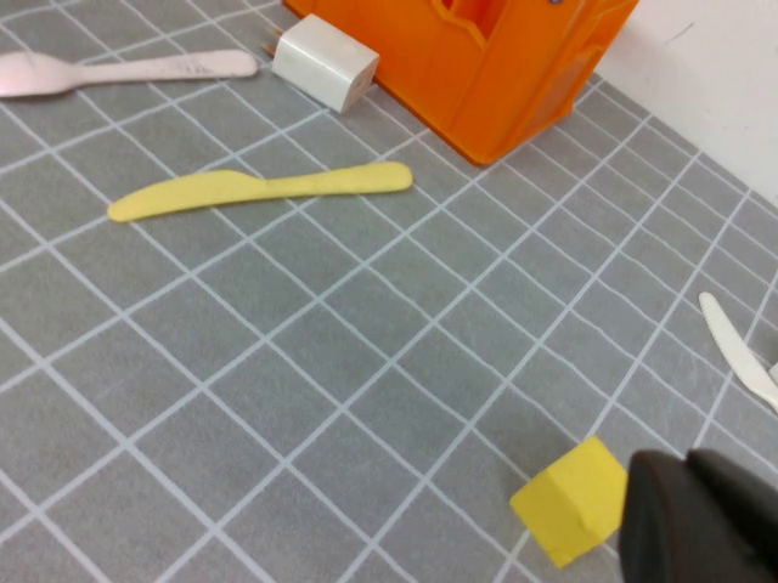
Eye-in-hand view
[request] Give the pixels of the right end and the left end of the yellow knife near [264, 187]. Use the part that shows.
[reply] [412, 173] and [106, 202]
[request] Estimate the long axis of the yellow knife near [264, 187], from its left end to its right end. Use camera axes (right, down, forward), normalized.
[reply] [0.82, -0.17, 0.54]
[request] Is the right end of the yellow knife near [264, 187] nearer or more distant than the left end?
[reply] More distant
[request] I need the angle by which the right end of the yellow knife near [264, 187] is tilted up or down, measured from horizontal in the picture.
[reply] 5 degrees up
